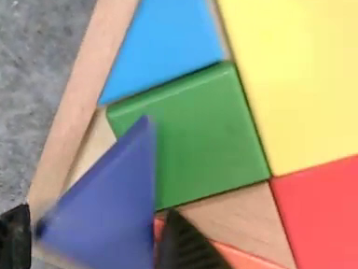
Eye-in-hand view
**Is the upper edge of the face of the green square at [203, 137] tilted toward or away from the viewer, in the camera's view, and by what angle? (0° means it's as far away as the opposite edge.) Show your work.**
Normal (right, down, forward): (0.12, 0.42, -0.90)
Result: toward by 26°

